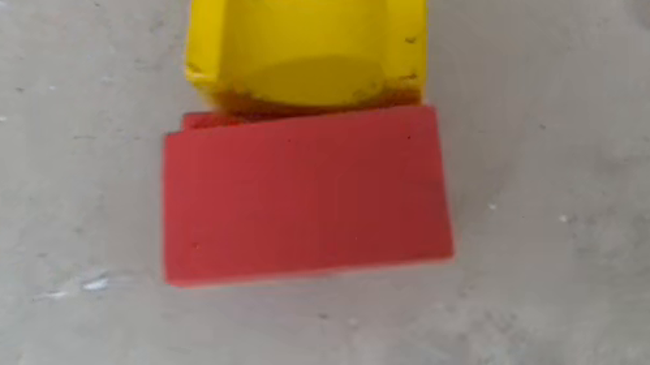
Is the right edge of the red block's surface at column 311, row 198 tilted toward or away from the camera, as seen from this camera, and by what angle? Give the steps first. Normal (right, down, forward): (-0.08, -0.14, -0.99)
Result: 5° toward the camera
